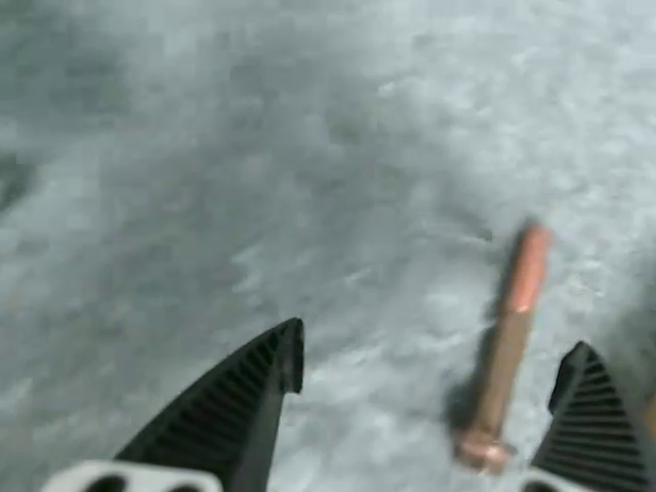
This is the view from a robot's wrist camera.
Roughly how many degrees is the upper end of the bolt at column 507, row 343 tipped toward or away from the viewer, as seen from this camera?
7 degrees away
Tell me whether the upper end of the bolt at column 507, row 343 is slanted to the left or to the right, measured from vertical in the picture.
right
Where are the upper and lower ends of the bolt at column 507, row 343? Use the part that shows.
column 539, row 224 and column 473, row 469
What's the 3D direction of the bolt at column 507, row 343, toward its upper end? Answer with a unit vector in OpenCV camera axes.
[0.34, -0.92, 0.20]
